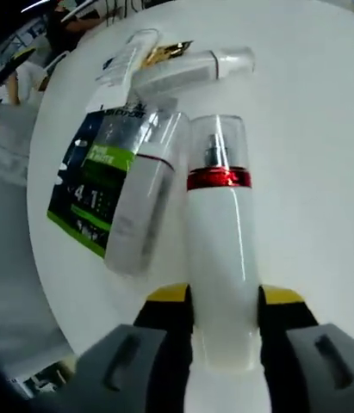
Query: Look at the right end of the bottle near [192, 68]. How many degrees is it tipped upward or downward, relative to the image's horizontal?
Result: 14° up
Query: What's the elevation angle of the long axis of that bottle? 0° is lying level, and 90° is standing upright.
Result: 2°
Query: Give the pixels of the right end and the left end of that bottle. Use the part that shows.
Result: [254, 58] and [133, 88]
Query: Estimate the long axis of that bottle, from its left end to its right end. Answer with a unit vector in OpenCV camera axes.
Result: (0.93, -0.34, -0.16)
